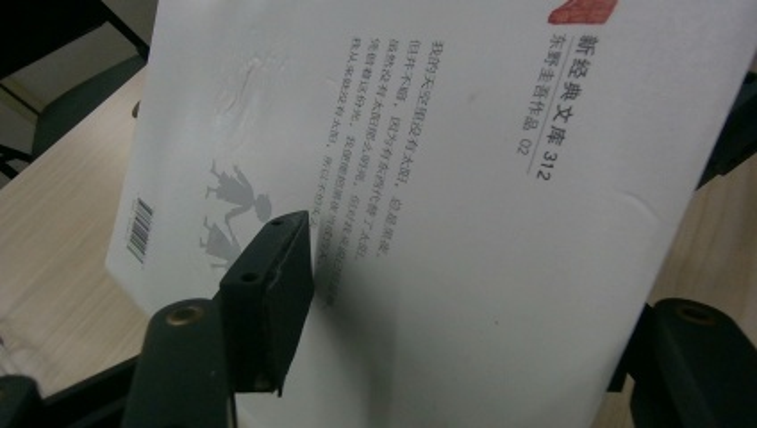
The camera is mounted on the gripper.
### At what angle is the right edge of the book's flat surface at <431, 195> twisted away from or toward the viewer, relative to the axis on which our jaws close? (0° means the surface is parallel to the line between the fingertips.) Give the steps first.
Normal (right, down, forward): x=-0.55, y=-0.04, z=-0.84
Line between the fingertips: x=1.00, y=0.00, z=0.00
Result: Toward by 33°.

